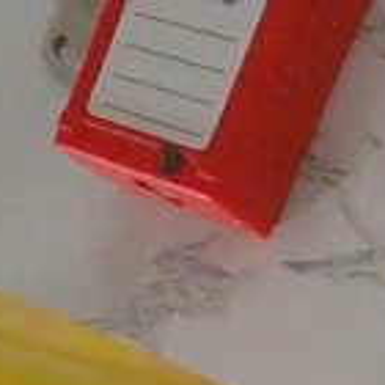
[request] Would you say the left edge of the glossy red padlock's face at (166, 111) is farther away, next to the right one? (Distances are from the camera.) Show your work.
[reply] Normal (right, down, forward): [-0.51, -0.35, -0.79]
Result: Yes
